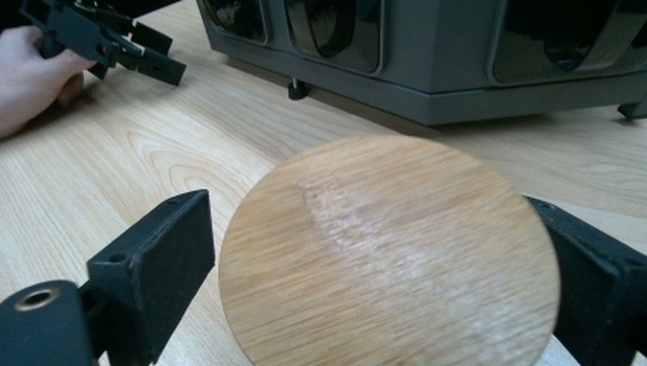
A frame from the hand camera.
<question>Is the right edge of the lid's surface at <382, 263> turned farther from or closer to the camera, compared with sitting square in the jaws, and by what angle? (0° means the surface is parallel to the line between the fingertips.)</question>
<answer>8° closer</answer>
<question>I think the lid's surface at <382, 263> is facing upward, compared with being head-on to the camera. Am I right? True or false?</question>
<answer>true</answer>
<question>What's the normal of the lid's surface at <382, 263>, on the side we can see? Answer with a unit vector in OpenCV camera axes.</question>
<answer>x=-0.12, y=-0.65, z=-0.75</answer>
